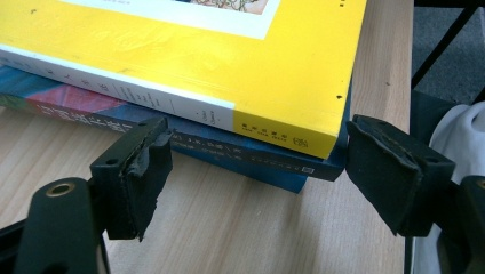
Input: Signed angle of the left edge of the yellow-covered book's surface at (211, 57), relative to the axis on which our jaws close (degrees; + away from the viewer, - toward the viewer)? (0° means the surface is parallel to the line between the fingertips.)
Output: 3
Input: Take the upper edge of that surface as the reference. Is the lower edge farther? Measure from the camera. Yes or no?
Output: No
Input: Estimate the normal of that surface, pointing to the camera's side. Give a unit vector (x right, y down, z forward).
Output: (-0.05, -0.46, -0.88)
